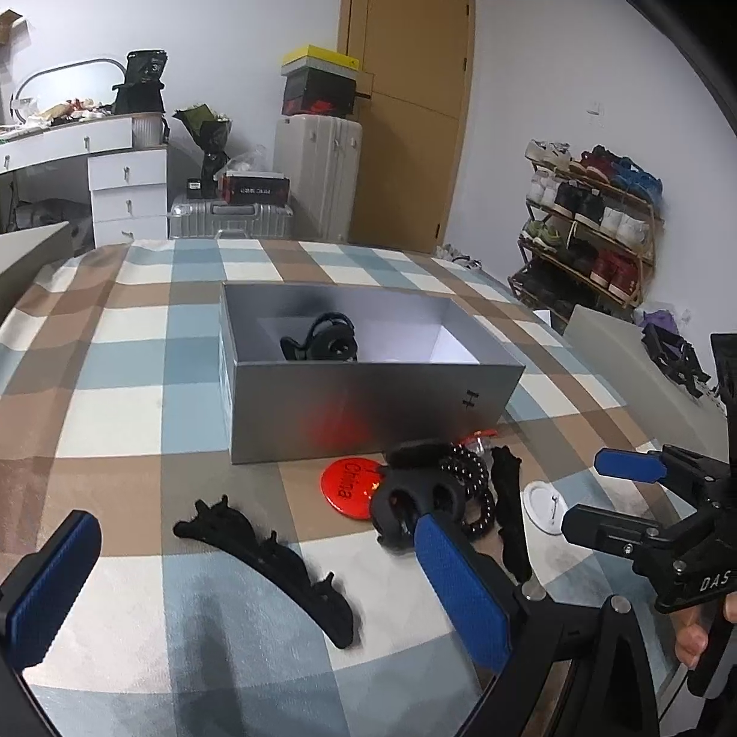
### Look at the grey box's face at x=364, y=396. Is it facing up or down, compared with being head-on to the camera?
Down.

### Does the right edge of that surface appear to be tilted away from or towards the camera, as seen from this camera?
Away.

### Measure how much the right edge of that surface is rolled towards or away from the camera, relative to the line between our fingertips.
8 degrees away.

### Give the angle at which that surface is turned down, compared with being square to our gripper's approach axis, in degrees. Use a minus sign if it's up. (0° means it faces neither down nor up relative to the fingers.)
26

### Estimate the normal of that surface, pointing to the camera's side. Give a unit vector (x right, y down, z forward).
(0.37, 0.57, -0.74)

